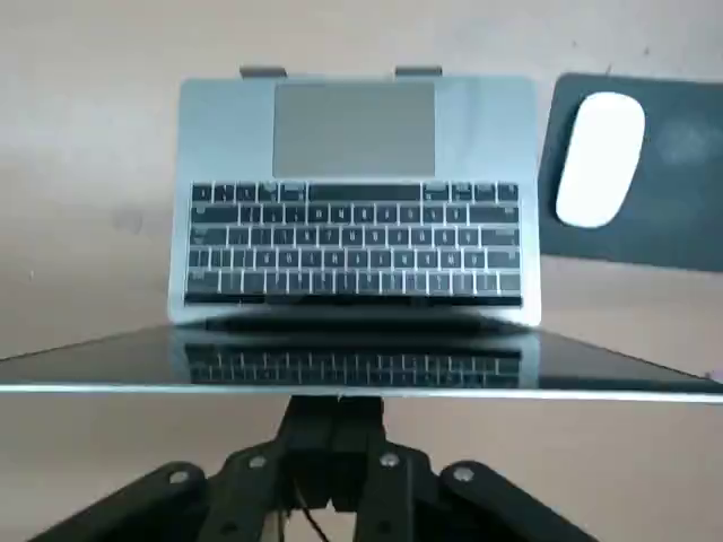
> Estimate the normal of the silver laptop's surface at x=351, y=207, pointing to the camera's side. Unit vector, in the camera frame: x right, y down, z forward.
x=-0.07, y=-0.08, z=-0.99
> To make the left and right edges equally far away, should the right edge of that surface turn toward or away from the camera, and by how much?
turn it away from the camera by 5 degrees
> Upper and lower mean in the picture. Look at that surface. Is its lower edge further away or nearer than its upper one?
nearer
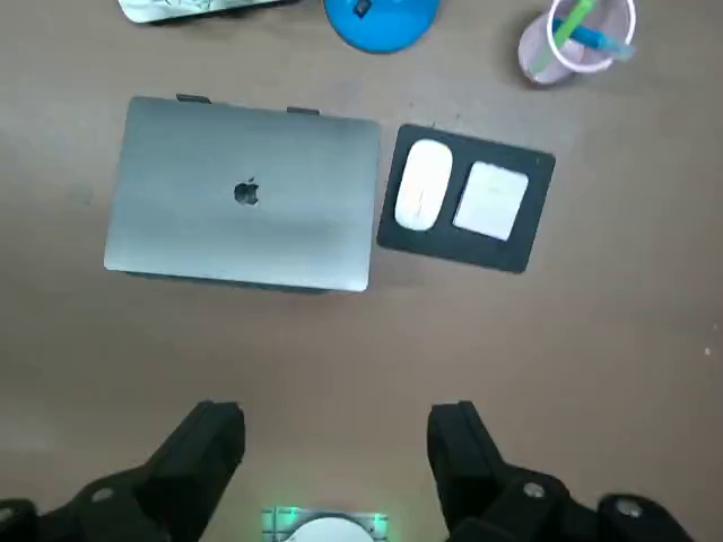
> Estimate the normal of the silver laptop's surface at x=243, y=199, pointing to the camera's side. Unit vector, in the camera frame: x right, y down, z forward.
x=0.04, y=-0.12, z=-0.99
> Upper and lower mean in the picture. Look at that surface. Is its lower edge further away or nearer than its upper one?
nearer
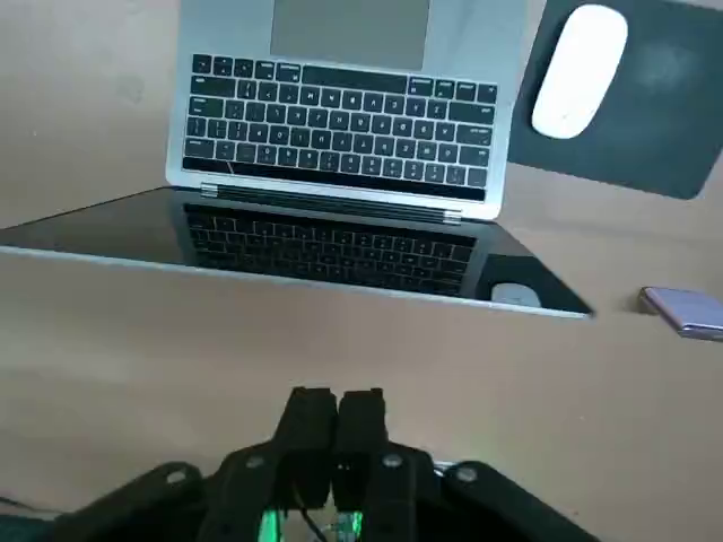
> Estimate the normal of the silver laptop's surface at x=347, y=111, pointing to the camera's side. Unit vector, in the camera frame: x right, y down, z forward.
x=-0.05, y=0.07, z=-1.00
